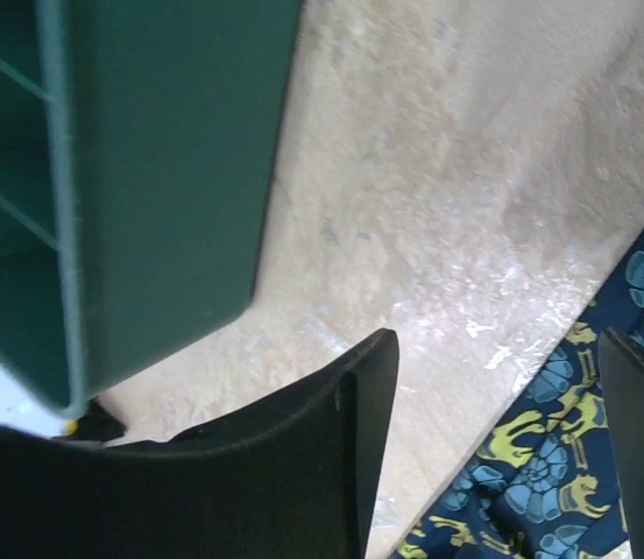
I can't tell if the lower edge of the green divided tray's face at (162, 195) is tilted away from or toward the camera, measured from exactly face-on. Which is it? Away from the camera.
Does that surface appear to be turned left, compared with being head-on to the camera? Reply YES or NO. NO
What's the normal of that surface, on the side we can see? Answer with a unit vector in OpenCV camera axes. x=0.78, y=0.48, z=-0.39
